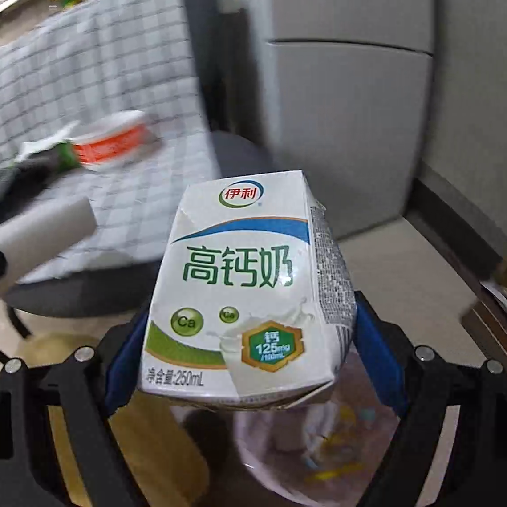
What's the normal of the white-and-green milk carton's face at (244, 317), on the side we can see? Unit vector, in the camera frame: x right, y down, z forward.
x=-0.06, y=-0.64, z=-0.77
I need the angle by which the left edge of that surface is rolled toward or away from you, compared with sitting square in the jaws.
4 deg away from me
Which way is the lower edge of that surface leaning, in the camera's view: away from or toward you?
Toward me
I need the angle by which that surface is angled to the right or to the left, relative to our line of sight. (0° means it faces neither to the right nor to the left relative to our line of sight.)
6 deg to the left
